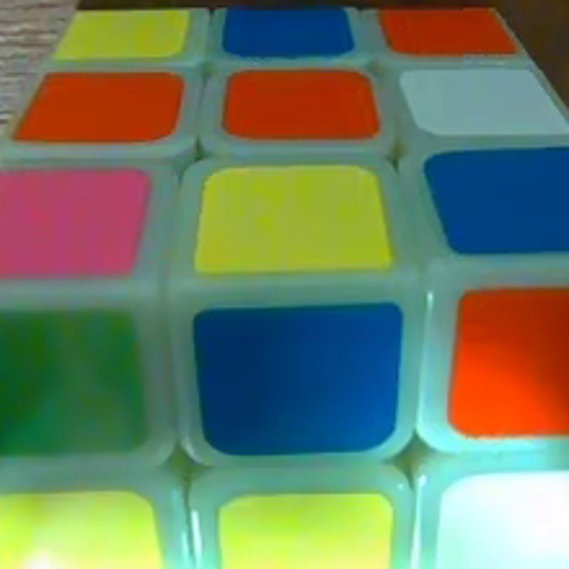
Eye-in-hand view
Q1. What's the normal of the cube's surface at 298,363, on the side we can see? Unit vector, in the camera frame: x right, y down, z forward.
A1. x=0.02, y=0.60, z=-0.80

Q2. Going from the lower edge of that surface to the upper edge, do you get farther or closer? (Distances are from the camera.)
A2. Closer

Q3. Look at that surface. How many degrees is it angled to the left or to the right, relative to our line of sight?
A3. Right by 3 degrees

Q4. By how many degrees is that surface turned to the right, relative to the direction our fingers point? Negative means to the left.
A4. 3

